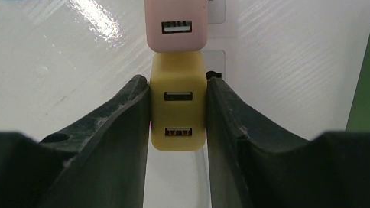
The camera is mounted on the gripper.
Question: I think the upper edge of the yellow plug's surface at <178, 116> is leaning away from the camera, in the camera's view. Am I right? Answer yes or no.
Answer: No.

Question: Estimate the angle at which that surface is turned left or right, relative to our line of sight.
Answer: Right by 1 degree.

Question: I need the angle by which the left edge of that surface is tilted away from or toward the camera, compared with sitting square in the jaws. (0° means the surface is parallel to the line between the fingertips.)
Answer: Toward the camera by 2 degrees.

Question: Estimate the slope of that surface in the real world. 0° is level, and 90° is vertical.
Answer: 1 degree.

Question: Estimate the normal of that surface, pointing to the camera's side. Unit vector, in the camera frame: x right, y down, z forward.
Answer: x=0.03, y=0.45, z=-0.89

